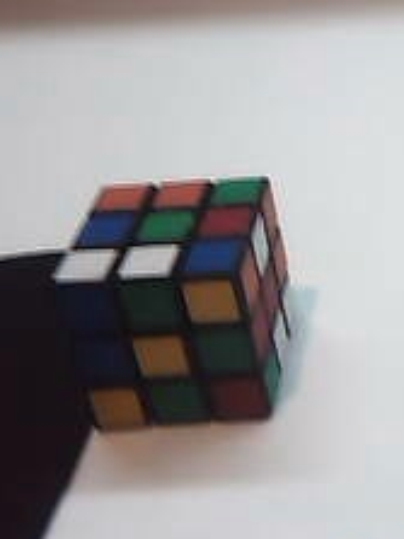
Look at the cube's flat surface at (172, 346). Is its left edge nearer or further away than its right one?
further away
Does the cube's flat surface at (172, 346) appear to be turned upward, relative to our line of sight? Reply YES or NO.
NO
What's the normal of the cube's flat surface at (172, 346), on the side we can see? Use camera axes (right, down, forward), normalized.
(-0.20, 0.57, -0.80)
